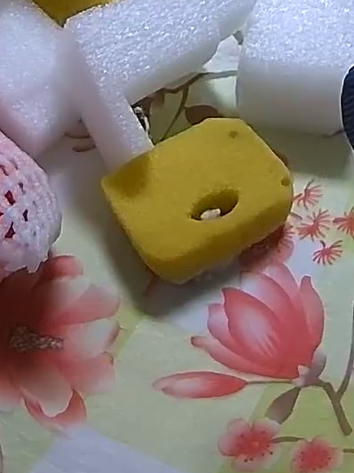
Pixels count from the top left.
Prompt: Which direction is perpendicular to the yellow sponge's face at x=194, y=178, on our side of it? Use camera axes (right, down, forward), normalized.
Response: (-0.05, -0.42, -0.91)

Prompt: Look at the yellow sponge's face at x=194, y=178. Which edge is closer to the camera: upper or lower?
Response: Lower

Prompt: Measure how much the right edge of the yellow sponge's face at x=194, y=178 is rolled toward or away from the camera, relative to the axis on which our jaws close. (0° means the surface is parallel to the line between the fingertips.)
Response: Toward by 5 degrees

